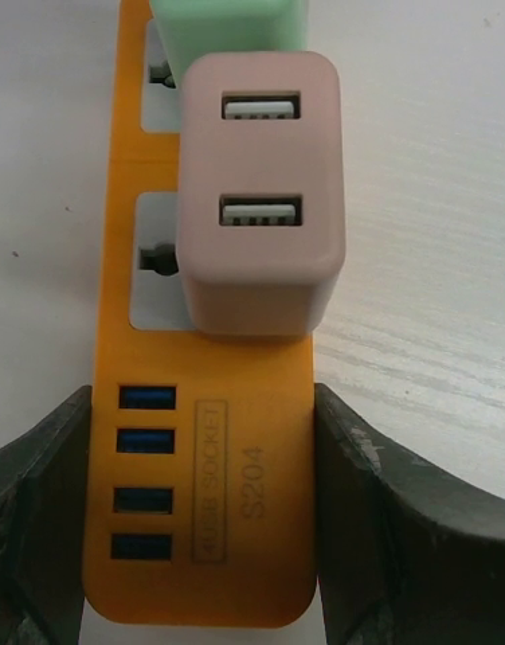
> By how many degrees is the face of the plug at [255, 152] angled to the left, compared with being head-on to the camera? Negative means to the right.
1
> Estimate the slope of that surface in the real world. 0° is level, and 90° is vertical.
1°
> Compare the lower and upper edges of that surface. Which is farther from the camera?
upper
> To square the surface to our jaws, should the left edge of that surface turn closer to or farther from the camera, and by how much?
turn it 5° closer to the camera
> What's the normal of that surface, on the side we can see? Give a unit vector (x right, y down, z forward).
(-0.01, -0.23, -0.97)
